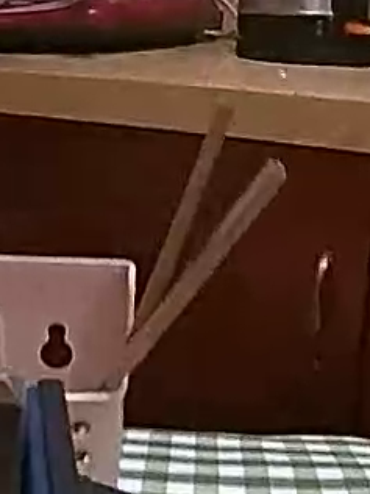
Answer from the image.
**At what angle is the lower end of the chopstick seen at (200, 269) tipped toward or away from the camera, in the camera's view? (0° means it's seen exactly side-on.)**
Away from the camera by 36°.

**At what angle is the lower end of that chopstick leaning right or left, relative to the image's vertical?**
Left by 38°.

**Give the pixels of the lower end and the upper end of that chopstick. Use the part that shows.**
(116, 373) and (282, 163)

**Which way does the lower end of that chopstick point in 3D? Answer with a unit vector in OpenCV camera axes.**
x=-0.50, y=0.65, z=0.57

